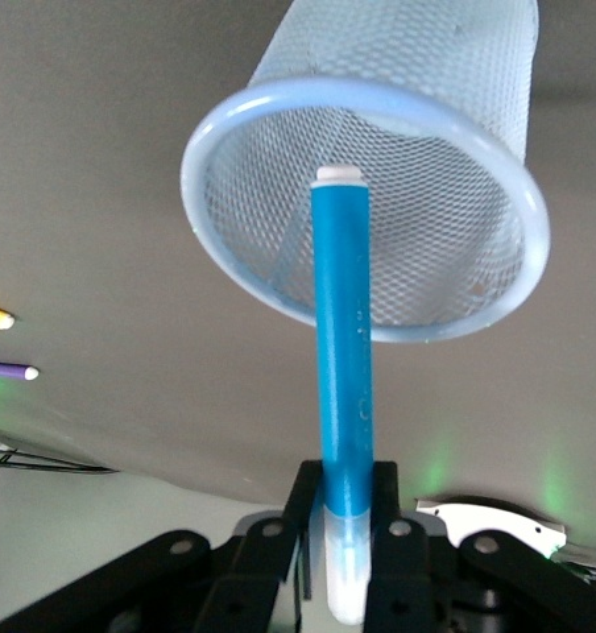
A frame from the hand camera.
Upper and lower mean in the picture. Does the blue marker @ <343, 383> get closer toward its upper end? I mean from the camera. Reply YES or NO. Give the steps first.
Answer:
Ends: upper <340, 166>; lower <347, 623>
Axis, lower to upper (right, down, forward): (-0.03, -0.97, -0.22)
Result: YES
